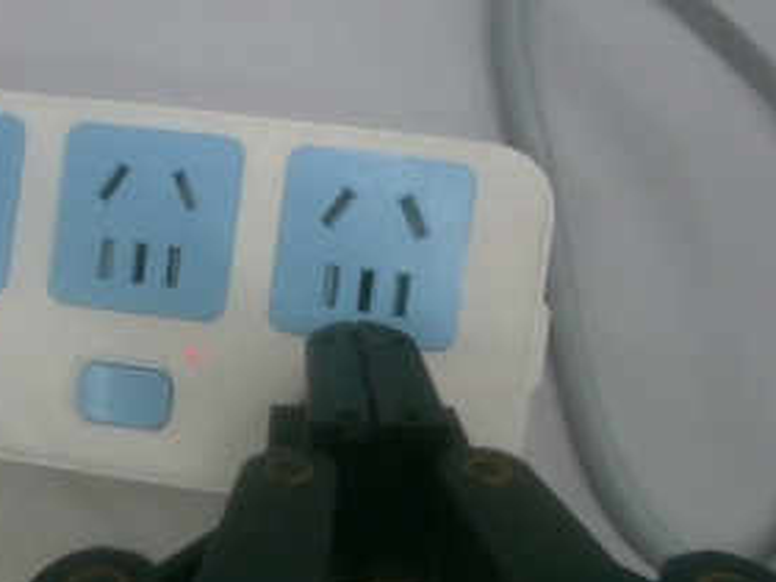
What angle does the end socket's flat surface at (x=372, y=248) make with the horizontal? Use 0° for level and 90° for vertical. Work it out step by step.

Normal (right, down, forward): x=0.09, y=-0.06, z=-0.99
Up: x=0.08, y=-0.07, z=-0.99
Result: 1 degree.

